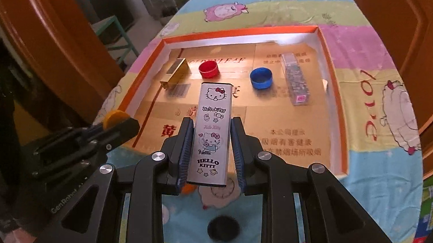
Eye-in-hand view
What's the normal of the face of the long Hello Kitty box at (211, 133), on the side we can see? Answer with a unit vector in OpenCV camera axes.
x=-0.01, y=-0.38, z=-0.92
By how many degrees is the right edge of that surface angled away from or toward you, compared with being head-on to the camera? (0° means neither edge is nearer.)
2° toward.
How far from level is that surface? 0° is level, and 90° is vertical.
17°.
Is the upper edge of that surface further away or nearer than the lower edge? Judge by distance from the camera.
Further away.
